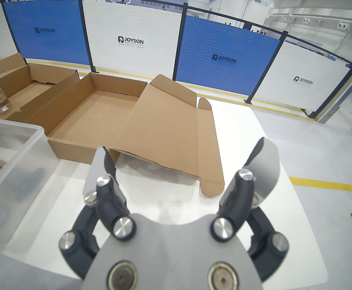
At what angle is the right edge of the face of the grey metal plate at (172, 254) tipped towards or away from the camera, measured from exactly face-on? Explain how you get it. Normal (right, down, forward): (0.01, -0.75, -0.67)
Result: 1° towards
